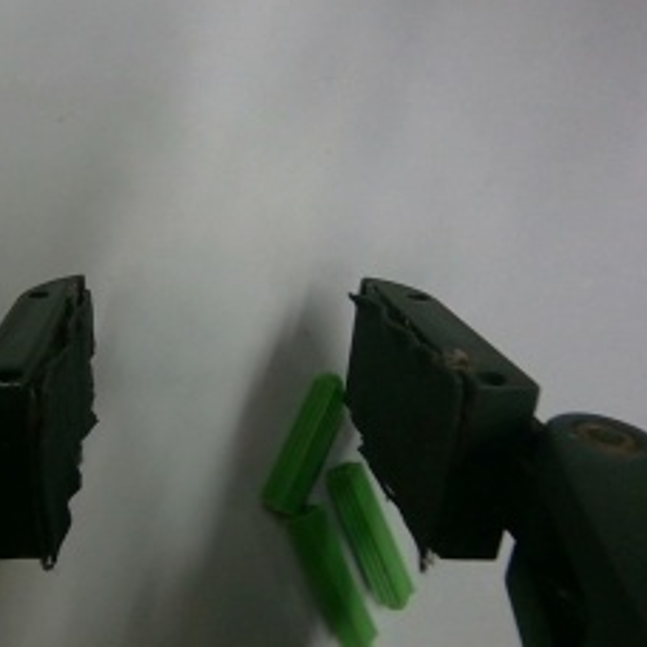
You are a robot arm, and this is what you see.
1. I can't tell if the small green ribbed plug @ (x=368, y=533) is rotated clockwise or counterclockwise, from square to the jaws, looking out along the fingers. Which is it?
Counterclockwise.
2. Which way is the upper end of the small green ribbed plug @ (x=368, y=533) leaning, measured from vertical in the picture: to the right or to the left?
To the left.
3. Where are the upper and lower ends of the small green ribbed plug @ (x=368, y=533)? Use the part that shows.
(x=339, y=465) and (x=400, y=608)
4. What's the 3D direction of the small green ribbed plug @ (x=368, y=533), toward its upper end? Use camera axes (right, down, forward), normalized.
[-0.40, -0.92, 0.07]
